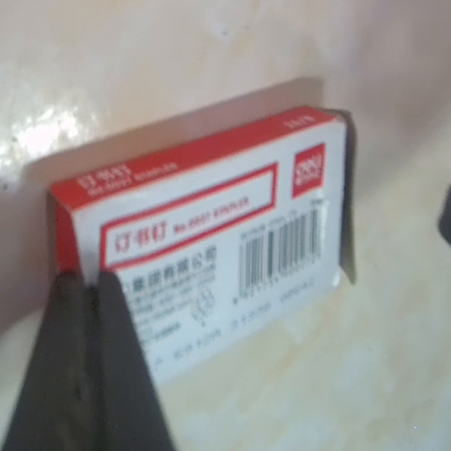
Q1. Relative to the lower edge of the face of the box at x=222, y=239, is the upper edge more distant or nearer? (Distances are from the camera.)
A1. nearer

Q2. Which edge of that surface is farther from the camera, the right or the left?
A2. right

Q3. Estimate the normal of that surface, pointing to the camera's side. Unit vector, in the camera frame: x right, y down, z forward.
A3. x=0.68, y=0.40, z=-0.62

